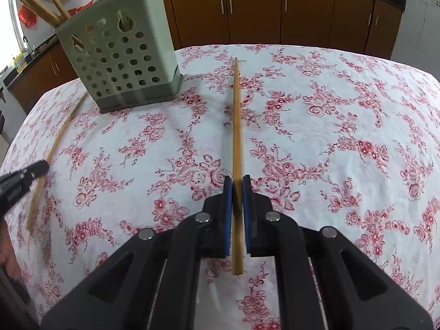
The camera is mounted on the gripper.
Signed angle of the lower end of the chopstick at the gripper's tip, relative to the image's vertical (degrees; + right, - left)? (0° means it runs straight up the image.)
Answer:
1
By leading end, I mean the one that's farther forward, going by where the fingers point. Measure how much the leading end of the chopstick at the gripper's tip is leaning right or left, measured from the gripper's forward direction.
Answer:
1 deg left.
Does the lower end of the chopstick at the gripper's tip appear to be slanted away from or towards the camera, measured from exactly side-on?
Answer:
Towards the camera.
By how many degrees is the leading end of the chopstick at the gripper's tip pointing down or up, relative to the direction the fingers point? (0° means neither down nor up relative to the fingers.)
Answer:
34 deg up.
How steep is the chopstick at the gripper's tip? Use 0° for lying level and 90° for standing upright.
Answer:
1 deg.
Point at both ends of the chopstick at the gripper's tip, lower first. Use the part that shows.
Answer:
238,274 and 236,57
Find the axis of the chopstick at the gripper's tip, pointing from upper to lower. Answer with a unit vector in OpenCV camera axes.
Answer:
x=-0.05, y=0.84, z=-0.54
